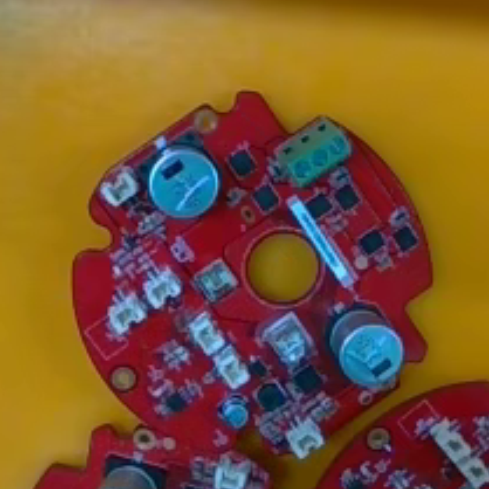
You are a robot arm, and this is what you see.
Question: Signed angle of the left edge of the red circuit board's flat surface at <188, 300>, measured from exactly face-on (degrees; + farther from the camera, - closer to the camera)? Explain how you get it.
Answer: Normal (right, down, forward): [0.10, 0.18, -0.98]
Result: -2

